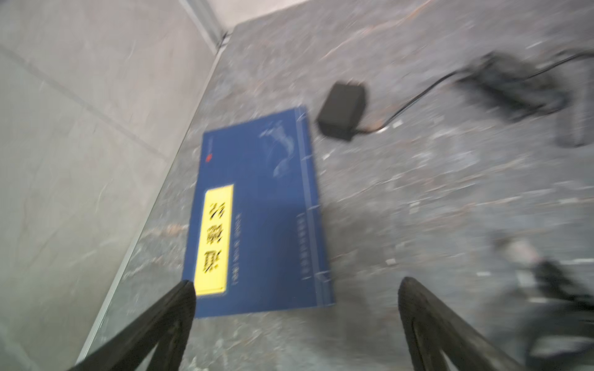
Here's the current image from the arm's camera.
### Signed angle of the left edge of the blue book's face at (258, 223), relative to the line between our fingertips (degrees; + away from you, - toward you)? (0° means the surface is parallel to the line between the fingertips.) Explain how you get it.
Normal (right, down, forward): [-0.26, -0.43, -0.87]
Line between the fingertips: [1.00, 0.00, 0.02]
Result: 16

